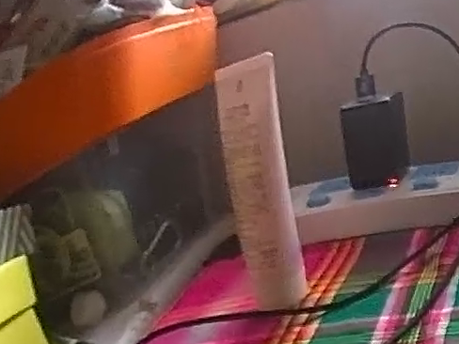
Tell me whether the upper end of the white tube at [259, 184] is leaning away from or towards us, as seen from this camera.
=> towards
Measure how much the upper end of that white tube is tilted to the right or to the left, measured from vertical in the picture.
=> 8 deg left
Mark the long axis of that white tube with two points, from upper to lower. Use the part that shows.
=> [246, 57] and [284, 310]
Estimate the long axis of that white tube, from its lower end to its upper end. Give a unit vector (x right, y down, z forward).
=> [-0.24, -0.96, -0.11]
